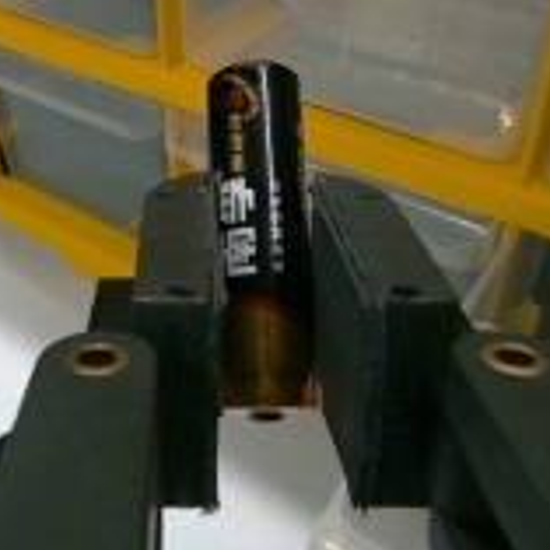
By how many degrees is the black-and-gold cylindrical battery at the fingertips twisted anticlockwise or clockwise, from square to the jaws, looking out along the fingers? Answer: Anticlockwise by 4°.
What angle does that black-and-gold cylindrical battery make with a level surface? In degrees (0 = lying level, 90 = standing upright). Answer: 44°.
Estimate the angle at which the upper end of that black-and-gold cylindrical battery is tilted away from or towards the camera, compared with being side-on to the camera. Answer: Away by 6°.
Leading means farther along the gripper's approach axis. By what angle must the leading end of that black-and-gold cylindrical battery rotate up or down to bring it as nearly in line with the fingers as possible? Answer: Turn it down by 63°.
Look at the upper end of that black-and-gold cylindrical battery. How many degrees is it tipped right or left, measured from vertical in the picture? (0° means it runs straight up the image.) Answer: Left by 4°.
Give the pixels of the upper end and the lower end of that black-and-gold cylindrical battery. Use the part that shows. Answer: [250, 64] and [275, 407]
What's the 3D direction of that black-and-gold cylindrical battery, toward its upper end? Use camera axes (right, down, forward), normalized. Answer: x=-0.07, y=-1.00, z=0.04
